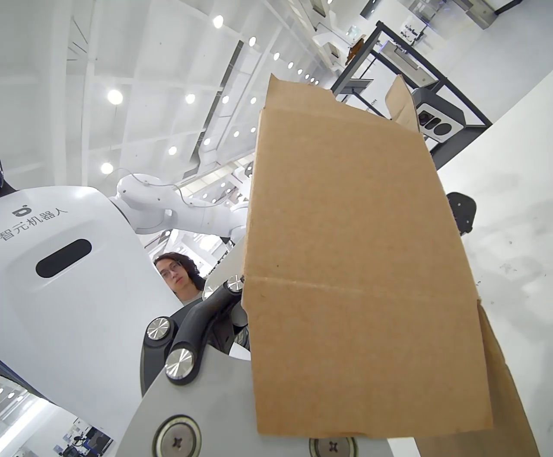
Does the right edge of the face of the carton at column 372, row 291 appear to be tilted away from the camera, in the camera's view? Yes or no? Yes.
